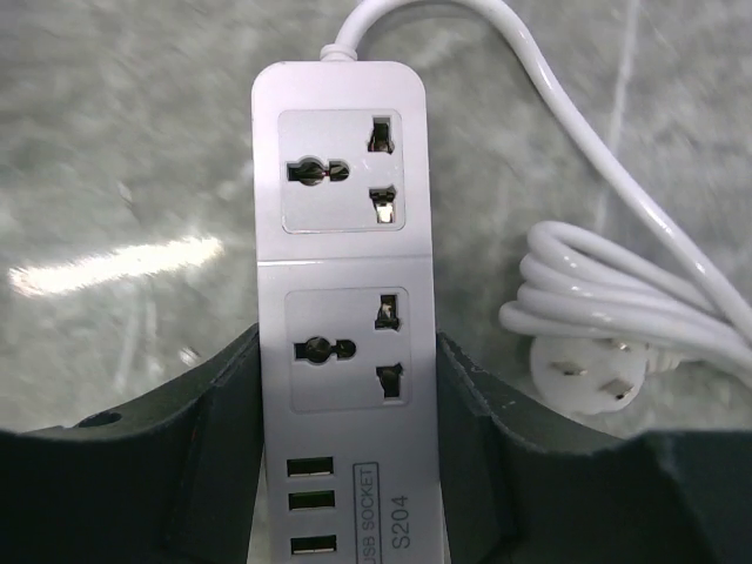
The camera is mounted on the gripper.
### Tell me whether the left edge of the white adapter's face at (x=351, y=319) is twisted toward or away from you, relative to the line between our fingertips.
Toward

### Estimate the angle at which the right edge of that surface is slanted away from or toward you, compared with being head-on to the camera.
6 degrees away

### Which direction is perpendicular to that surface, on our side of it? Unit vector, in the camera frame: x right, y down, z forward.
(0.15, -0.02, -0.99)

